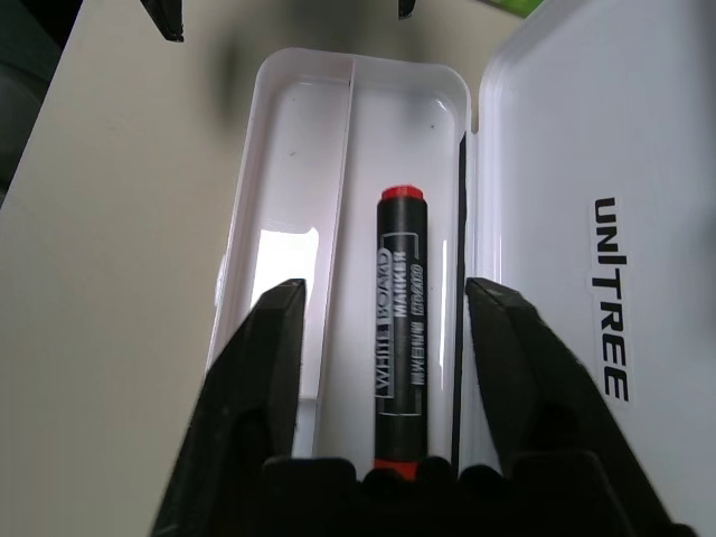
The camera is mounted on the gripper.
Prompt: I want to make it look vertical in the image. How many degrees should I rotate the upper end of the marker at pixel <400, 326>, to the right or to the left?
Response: 0 degrees

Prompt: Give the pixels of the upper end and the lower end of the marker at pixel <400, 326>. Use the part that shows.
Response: <401, 186> and <399, 478>

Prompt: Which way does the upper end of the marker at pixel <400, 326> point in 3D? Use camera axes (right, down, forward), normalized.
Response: (0.03, -0.97, 0.24)

